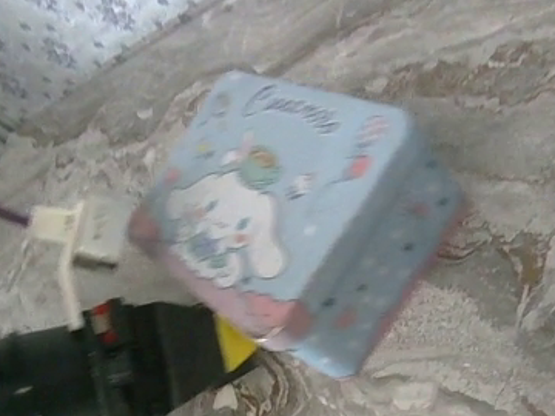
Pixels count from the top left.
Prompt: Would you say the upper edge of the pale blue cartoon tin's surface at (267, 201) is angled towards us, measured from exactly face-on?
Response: no

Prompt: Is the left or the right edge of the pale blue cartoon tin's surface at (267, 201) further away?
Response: the left edge

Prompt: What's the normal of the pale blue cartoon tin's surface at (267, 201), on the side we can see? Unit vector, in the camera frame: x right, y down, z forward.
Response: (-0.54, -0.49, -0.68)

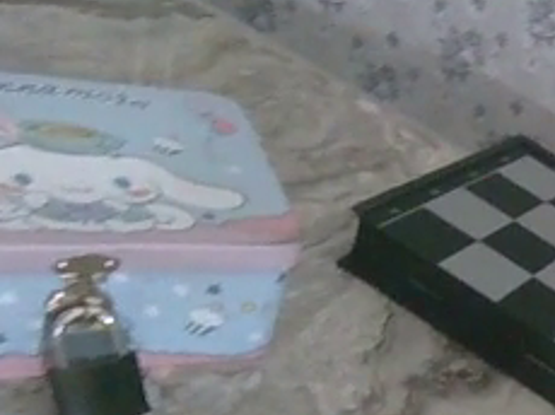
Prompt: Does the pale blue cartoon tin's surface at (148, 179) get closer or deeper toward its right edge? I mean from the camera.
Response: deeper

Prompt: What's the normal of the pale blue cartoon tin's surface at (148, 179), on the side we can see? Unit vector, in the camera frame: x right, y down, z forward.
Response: (0.19, -0.80, -0.58)

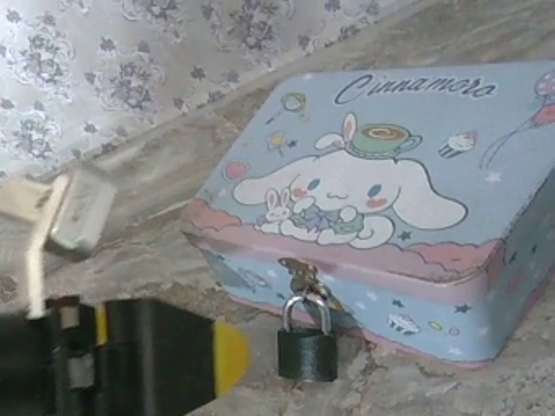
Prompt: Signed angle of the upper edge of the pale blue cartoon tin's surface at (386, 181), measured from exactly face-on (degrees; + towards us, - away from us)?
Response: -45

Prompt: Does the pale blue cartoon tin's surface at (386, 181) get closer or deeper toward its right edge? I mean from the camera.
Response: closer

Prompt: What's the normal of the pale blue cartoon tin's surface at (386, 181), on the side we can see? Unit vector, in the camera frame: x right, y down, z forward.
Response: (-0.35, -0.67, -0.66)

